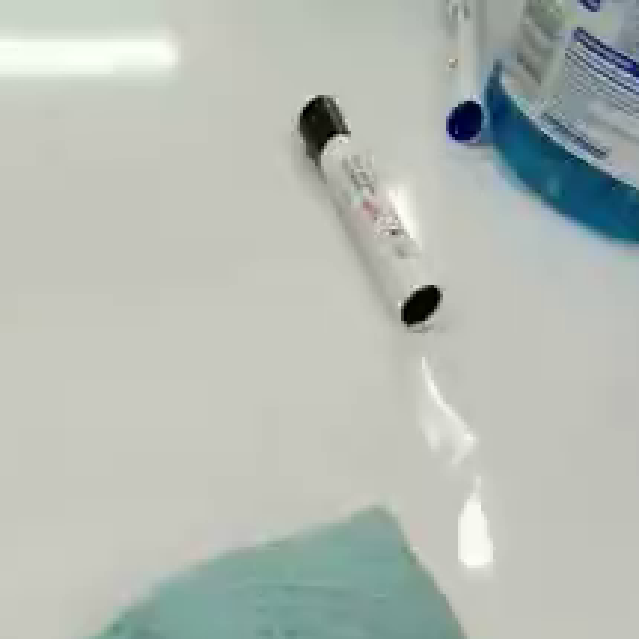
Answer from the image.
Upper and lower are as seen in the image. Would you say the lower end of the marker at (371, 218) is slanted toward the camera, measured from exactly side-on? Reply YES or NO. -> YES
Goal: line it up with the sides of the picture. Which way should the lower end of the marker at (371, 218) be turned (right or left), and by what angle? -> Turn it 29° left
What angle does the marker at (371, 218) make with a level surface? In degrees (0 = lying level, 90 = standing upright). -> 0°
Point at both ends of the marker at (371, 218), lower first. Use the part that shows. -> (428, 321) and (306, 103)
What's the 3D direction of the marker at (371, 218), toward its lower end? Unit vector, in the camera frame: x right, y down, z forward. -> (0.36, 0.63, -0.69)
